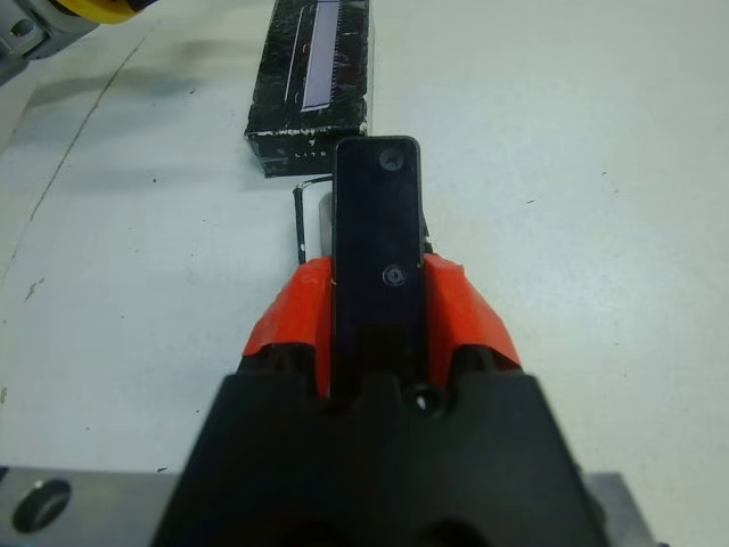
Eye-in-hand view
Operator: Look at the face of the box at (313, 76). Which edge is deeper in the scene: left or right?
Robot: left
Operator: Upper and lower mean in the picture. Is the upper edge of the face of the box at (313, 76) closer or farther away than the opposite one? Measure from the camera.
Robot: farther away
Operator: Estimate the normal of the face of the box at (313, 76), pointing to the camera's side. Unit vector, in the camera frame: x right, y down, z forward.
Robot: [-0.11, -0.43, -0.90]
